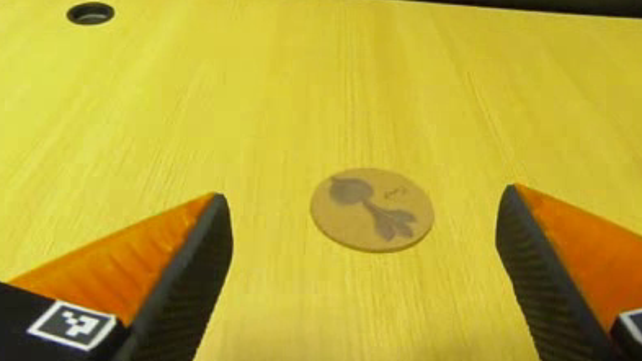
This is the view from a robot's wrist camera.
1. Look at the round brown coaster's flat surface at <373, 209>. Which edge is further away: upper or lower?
The upper edge.
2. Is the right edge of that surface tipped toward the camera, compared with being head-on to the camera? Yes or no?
No.
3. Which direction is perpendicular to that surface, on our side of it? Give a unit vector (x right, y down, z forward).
x=0.07, y=-0.69, z=-0.72
